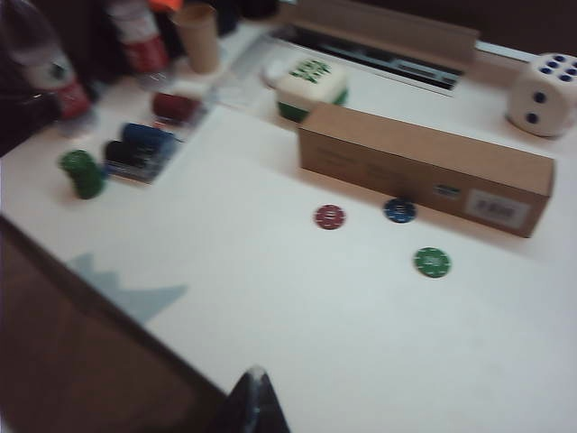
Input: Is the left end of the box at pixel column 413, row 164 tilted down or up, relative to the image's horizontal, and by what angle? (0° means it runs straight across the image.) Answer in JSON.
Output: {"direction": "up", "degrees": 18}
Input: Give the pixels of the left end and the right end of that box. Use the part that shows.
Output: column 299, row 127 and column 546, row 206
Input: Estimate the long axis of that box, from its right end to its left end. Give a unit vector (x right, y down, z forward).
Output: (-0.87, -0.35, 0.35)
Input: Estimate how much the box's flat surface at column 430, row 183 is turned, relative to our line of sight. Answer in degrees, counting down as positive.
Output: 40
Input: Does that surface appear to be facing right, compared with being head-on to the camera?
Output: nope
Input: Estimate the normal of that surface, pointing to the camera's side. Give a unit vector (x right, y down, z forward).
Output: (-0.48, 0.67, -0.56)
